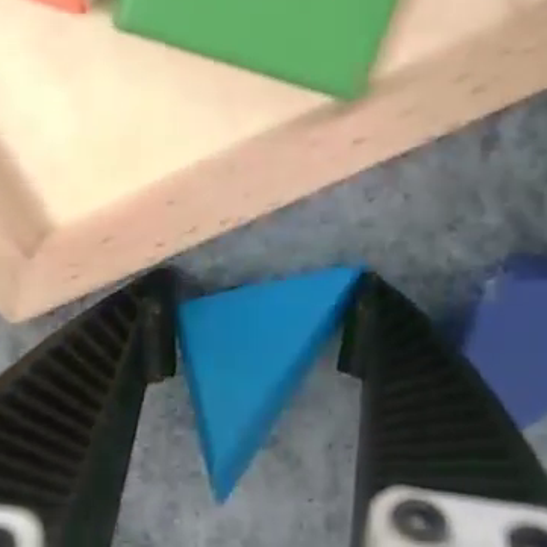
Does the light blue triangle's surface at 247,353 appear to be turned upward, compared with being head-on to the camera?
Yes

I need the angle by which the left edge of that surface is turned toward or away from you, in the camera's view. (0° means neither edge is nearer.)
Away from me by 2°

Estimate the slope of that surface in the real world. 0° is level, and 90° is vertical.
54°

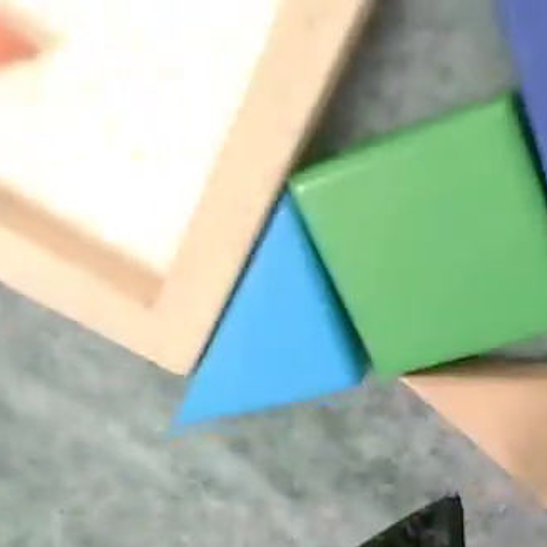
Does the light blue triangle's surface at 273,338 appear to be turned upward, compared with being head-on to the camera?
No

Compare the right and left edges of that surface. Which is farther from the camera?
The left edge

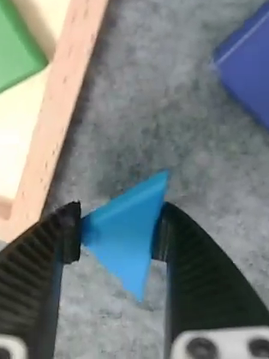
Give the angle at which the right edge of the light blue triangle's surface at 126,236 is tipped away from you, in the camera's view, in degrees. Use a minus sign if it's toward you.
-5

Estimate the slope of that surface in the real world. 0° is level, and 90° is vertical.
4°

